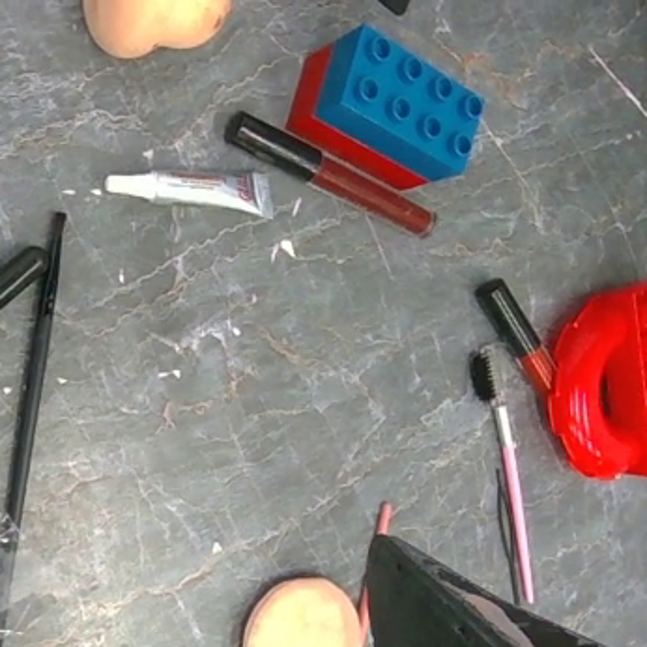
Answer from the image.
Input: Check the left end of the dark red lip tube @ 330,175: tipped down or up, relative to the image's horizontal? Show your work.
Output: Ends: left 228,123; right 433,228
Result: Up
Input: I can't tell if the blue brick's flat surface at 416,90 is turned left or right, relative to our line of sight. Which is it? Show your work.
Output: Normal (right, down, forward): (0.56, 0.00, -0.83)
Result: Right
